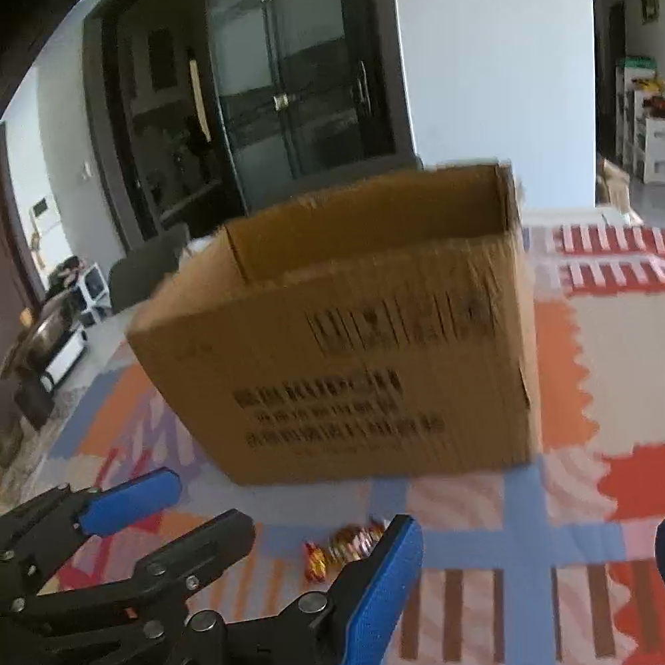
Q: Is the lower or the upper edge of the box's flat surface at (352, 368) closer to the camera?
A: Upper
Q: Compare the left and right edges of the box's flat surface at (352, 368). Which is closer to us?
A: Right
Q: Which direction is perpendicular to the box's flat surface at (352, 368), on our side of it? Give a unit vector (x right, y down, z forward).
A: (-0.27, 0.61, -0.75)
